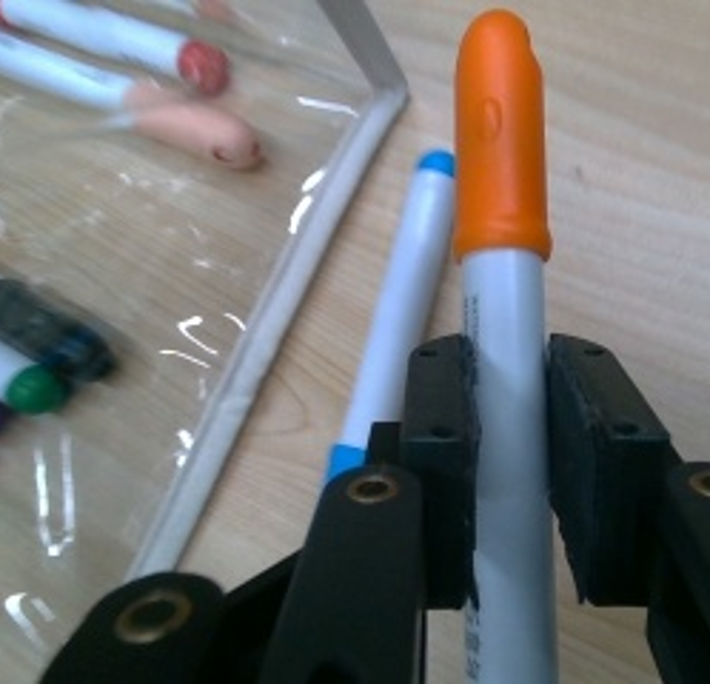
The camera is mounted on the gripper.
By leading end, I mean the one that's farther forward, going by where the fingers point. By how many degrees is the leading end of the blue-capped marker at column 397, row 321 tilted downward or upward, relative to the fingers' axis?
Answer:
57 degrees upward
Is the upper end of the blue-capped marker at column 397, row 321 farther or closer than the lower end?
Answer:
Farther
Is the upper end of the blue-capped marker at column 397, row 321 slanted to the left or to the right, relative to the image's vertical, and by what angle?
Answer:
18 degrees to the right
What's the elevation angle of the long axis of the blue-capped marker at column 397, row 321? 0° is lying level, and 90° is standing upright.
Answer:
2 degrees
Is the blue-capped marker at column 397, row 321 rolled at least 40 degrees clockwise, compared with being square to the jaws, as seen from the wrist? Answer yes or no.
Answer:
No
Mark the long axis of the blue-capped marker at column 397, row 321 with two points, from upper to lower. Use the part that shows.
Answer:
column 451, row 151 and column 343, row 491
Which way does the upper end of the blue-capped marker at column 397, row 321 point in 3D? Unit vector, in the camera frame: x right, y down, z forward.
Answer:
[0.30, -0.93, 0.21]
